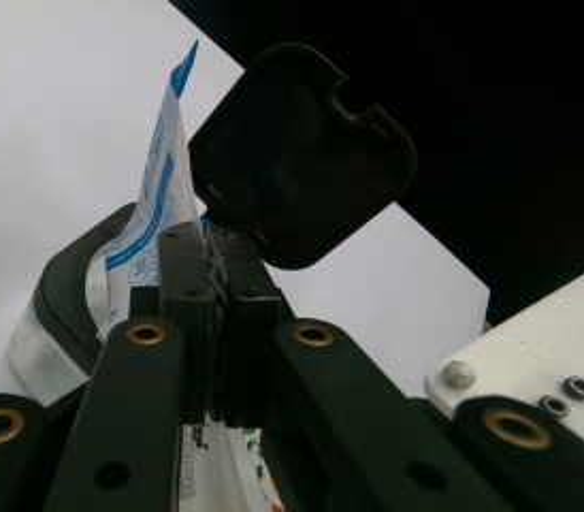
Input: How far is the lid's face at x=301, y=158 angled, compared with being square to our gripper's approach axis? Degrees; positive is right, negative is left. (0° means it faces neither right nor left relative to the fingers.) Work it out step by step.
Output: Normal (right, down, forward): x=-0.21, y=0.34, z=-0.92
Fingers: x=-0.27, y=-0.30, z=0.91
Result: -27
